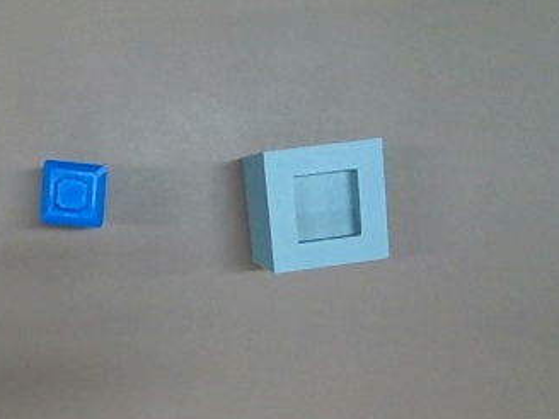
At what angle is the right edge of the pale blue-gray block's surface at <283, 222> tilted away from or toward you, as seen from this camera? Away from me by 16°.
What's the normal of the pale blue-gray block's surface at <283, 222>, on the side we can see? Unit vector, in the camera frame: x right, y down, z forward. (0.27, -0.01, -0.96)
